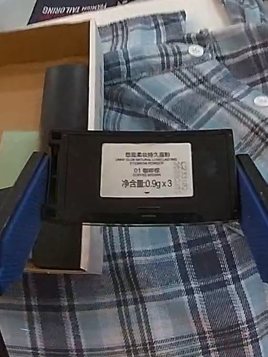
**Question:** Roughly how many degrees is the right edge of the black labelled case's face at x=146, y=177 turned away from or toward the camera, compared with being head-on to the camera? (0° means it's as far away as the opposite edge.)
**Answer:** Toward the camera by 1°

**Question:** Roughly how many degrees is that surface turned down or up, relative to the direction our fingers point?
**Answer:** Up by 43°

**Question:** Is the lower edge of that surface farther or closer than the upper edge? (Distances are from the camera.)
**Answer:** Closer

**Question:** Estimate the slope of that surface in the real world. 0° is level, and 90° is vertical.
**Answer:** 11°

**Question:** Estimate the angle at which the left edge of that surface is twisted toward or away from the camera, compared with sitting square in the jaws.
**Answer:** Away from the camera by 3°

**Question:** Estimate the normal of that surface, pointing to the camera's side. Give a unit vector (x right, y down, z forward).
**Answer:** [-0.05, -0.18, -0.98]

